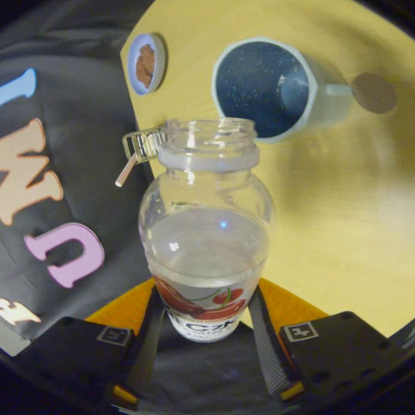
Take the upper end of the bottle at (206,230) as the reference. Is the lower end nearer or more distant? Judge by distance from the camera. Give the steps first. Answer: Ends: lower (206,341); upper (207,117)
Axis, upper to lower (right, down, forward): (0.00, 0.98, 0.22)
Result: more distant
